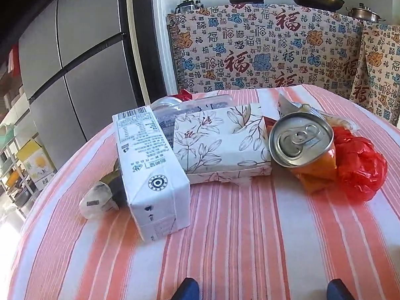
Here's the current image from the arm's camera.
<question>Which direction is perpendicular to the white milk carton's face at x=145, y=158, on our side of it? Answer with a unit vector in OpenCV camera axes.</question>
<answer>x=0.02, y=-0.77, z=-0.63</answer>
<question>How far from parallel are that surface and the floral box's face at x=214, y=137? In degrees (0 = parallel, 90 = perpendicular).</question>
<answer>14°</answer>
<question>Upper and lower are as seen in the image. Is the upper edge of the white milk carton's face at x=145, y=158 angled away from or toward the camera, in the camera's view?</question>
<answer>Away</answer>
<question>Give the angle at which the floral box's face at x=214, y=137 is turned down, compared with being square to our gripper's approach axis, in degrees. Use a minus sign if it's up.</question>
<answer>-34</answer>
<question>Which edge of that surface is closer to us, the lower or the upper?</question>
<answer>Lower</answer>
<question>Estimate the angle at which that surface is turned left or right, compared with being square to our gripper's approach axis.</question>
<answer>Right by 8°</answer>
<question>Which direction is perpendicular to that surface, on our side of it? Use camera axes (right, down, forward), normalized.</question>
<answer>x=-0.12, y=-0.62, z=-0.77</answer>
